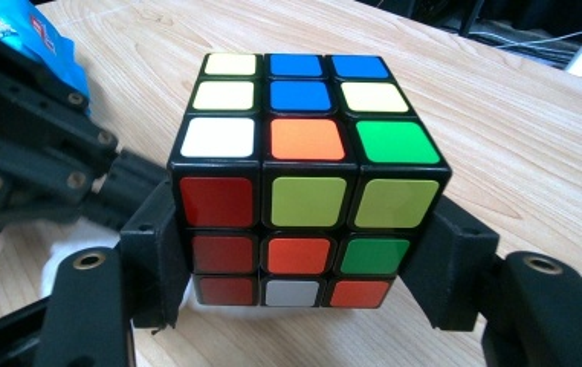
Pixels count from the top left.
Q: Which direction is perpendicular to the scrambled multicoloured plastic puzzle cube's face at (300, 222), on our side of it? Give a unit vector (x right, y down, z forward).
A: x=0.08, y=0.64, z=-0.76
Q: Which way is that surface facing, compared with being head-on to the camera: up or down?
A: Down.
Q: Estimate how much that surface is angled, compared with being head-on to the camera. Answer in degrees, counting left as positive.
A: -8
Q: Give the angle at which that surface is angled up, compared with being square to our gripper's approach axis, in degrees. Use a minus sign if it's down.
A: -22
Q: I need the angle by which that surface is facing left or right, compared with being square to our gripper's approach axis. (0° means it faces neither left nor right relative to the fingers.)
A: 0 deg.
